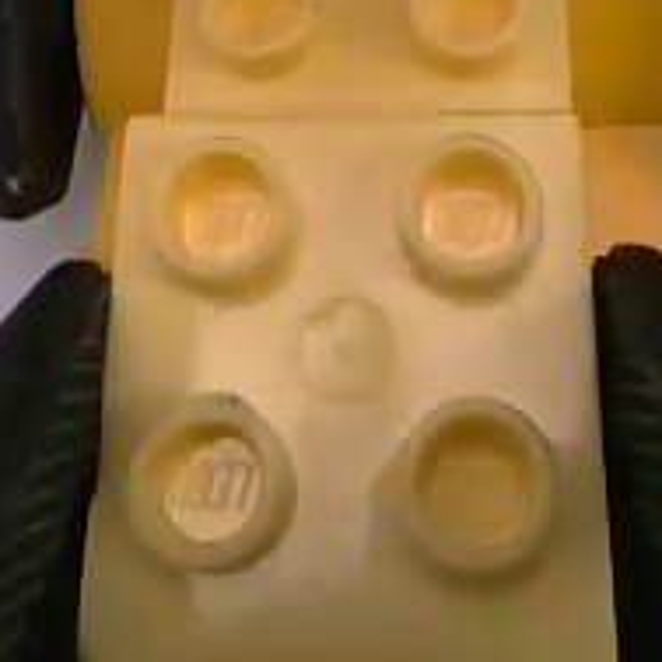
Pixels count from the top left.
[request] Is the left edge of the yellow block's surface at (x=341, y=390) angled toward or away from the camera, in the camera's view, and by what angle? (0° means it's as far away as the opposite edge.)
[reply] Away from the camera by 4 degrees
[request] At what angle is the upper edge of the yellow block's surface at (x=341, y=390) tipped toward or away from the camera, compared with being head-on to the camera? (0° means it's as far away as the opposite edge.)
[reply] Away from the camera by 8 degrees
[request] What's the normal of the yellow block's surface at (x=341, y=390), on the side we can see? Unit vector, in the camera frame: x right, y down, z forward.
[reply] (-0.07, -0.18, -0.98)
